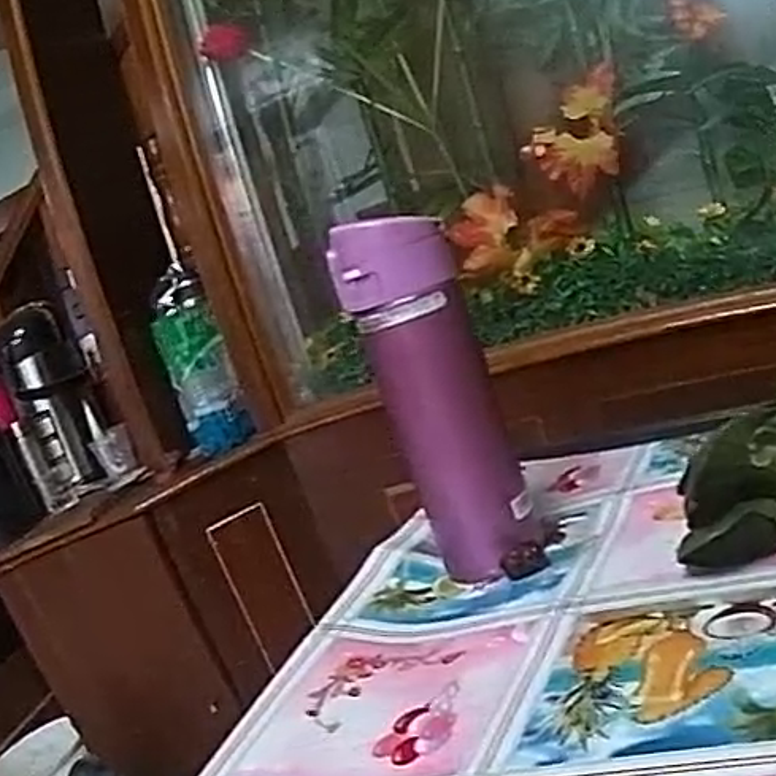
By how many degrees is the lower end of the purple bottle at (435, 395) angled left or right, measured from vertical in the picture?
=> Right by 21°.
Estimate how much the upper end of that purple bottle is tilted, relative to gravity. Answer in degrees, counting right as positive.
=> -3
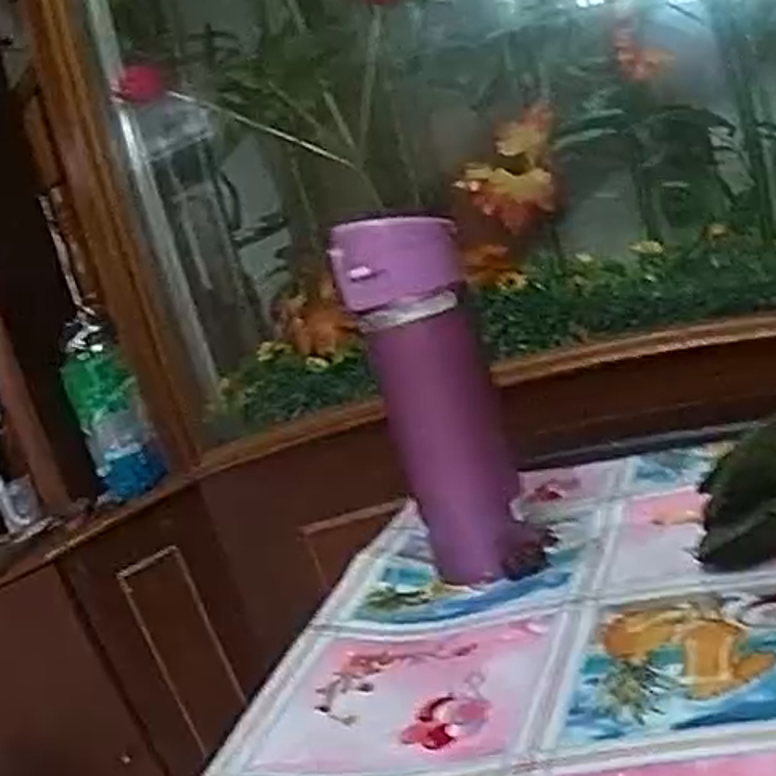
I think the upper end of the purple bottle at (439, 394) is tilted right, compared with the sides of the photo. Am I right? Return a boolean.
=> False
